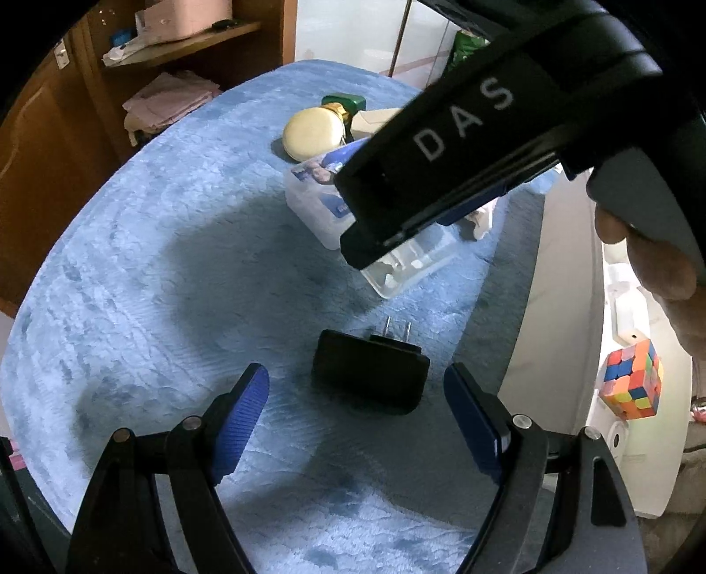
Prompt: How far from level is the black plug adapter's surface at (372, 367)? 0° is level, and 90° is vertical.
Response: 6°

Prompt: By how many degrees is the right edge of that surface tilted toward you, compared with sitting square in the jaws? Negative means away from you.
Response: -1

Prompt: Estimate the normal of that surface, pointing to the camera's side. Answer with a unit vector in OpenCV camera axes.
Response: [0.03, -0.37, -0.93]

